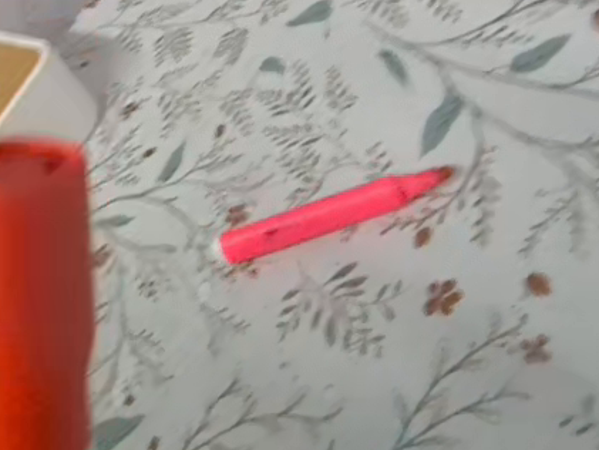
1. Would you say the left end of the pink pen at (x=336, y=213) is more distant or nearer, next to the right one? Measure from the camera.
More distant
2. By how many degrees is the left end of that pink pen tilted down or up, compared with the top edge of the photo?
19° down
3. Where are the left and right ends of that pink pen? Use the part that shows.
(x=221, y=252) and (x=454, y=173)
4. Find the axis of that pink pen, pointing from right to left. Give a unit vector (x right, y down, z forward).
x=-0.91, y=0.30, z=0.30
